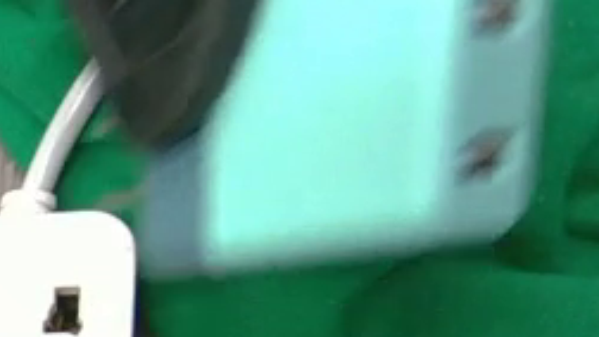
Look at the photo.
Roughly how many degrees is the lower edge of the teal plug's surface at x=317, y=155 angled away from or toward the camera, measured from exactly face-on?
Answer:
away from the camera by 2 degrees
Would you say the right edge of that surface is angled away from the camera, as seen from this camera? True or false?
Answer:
false
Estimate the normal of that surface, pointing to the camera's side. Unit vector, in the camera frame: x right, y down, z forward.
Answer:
(-0.46, 0.04, -0.89)
